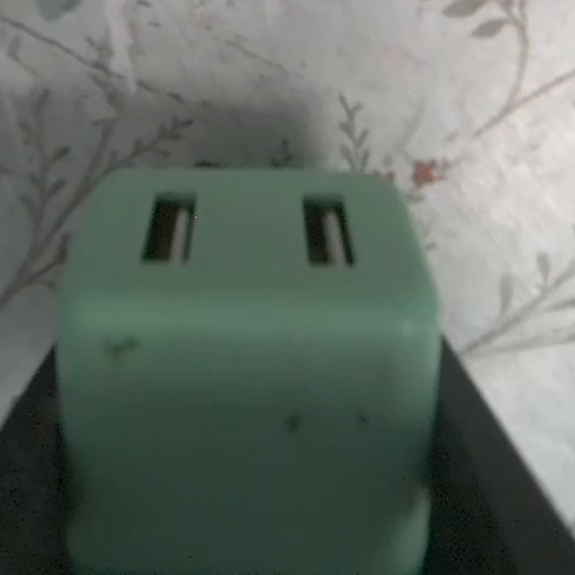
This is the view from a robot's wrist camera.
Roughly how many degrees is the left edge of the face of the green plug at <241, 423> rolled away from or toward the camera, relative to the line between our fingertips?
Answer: away by 1°
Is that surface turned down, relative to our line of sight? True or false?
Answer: true
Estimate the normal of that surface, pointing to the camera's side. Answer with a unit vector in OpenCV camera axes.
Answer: (0.05, 0.54, -0.84)
